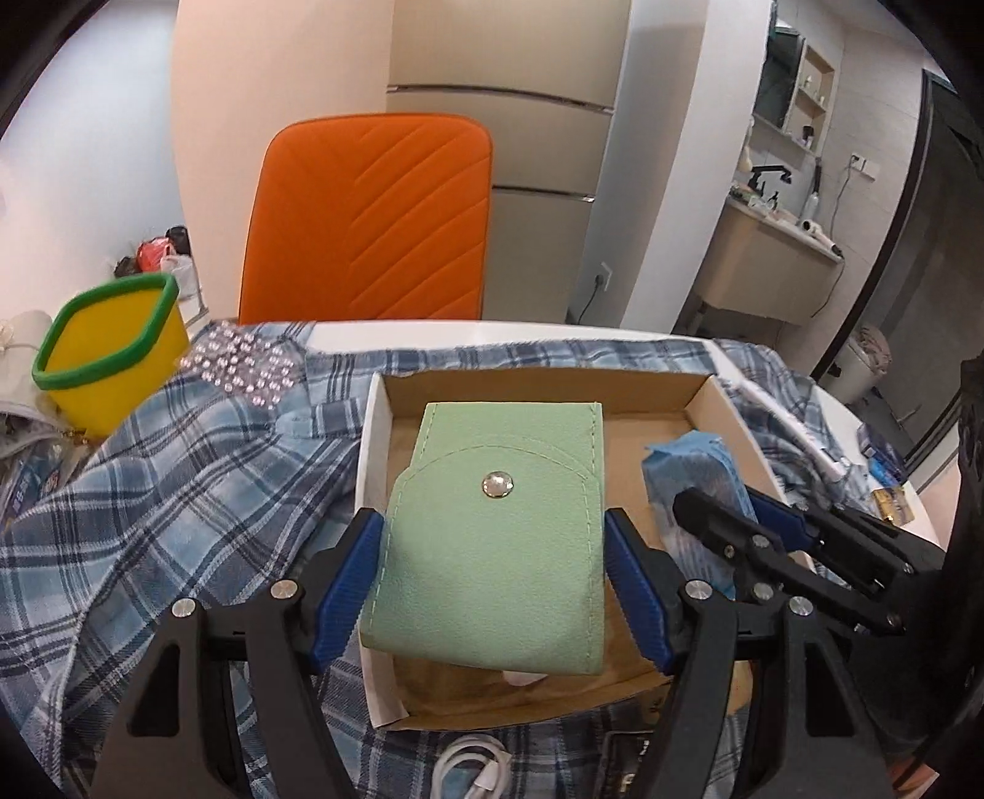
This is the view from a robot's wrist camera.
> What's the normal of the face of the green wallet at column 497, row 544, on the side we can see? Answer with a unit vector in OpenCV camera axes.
[-0.09, -0.64, -0.76]
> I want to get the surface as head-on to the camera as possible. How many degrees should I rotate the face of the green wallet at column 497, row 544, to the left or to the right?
Turn it 5° right.
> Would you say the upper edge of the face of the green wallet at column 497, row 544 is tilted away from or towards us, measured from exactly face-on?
Away.
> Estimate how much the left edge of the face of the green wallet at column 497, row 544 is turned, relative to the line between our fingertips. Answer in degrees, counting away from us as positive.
6
